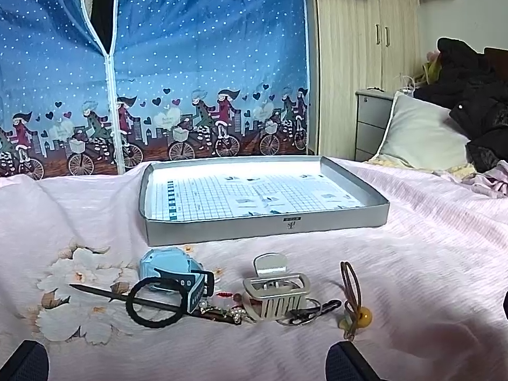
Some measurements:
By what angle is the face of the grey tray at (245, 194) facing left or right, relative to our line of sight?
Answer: 5° right
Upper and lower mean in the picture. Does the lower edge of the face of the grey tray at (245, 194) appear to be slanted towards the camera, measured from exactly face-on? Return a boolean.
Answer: true
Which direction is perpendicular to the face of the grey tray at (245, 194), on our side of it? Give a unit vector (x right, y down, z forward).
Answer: (0.05, -0.92, -0.39)
